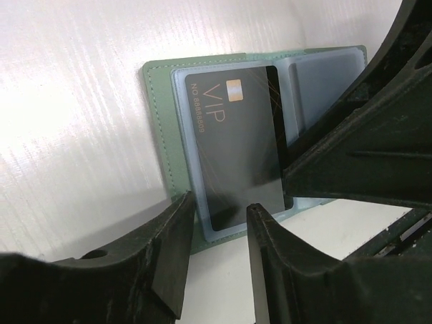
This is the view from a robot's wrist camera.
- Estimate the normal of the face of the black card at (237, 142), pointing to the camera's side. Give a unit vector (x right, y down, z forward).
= [0.31, 0.06, -0.95]
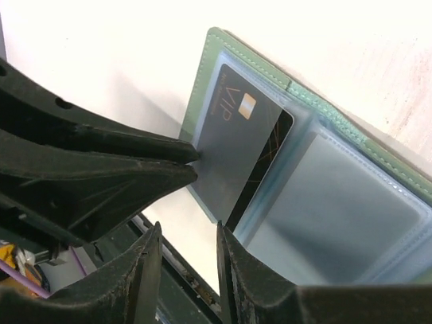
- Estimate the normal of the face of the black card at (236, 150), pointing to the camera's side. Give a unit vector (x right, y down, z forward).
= [-0.76, 0.16, -0.63]
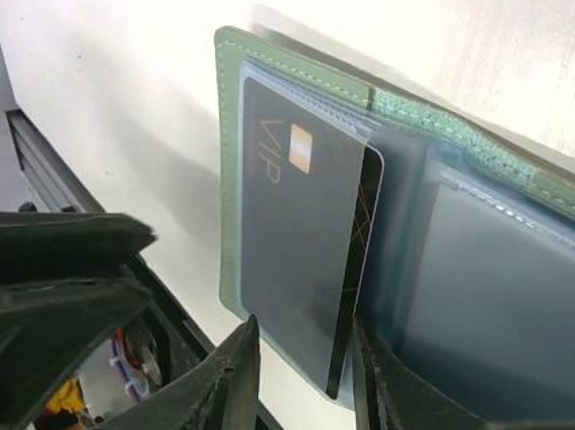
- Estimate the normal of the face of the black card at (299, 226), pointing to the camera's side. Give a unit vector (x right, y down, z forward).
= [-0.81, 0.27, -0.52]
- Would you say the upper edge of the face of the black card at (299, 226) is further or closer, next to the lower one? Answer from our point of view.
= closer
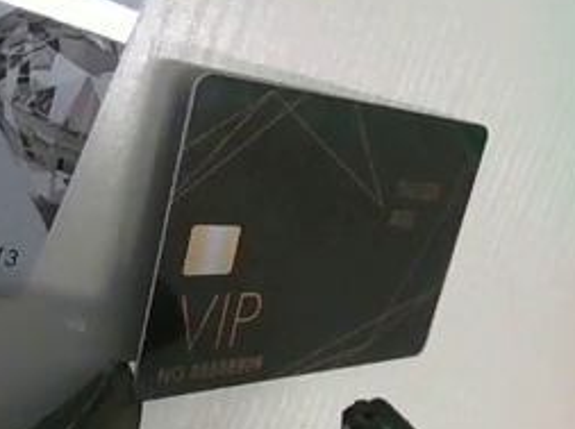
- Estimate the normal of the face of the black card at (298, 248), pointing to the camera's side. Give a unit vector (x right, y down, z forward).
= [0.65, 0.32, -0.69]
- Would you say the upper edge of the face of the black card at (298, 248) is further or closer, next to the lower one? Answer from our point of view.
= closer
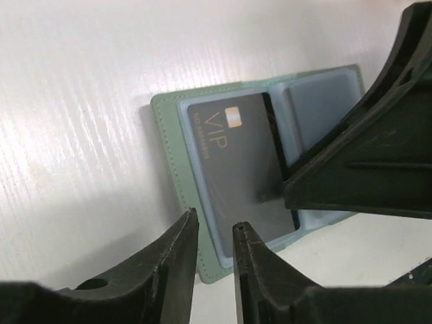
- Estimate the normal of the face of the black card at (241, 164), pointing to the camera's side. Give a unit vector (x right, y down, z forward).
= [0.34, -0.12, -0.93]
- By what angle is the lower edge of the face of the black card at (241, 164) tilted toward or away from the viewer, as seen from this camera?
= 7° toward
